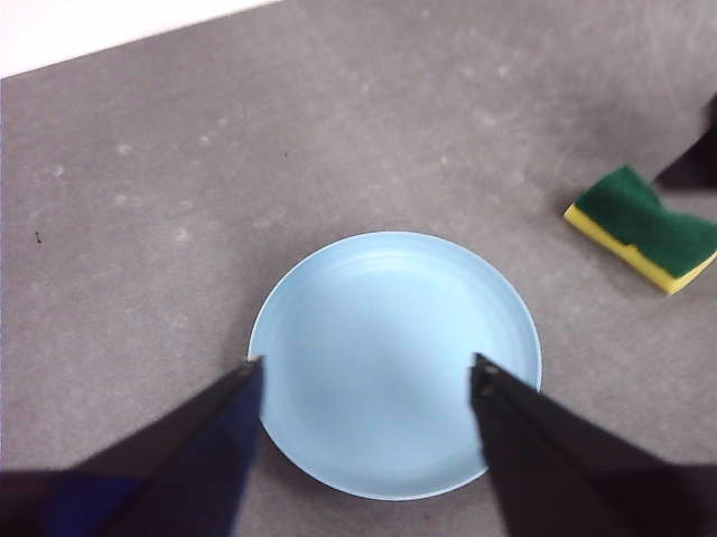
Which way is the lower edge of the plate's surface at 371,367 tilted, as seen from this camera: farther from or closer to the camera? closer
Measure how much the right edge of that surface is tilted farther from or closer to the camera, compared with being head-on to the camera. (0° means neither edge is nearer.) 3 degrees closer
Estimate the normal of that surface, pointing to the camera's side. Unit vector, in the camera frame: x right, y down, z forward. x=-0.06, y=-0.57, z=-0.82
